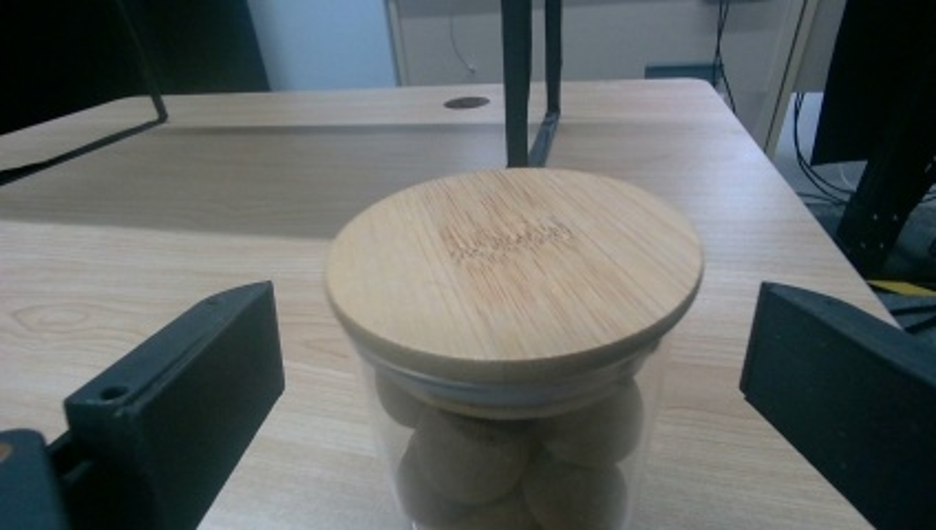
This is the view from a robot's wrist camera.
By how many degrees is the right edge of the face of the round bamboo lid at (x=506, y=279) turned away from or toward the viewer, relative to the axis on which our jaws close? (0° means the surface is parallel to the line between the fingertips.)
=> 4 degrees toward
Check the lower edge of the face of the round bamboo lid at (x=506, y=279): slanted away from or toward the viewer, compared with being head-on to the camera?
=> Toward
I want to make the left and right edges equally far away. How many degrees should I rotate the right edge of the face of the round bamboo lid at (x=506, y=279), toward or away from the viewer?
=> Turn it 2 degrees away from the viewer
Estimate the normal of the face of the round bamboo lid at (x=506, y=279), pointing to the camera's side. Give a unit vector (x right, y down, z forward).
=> [-0.07, -0.83, -0.55]
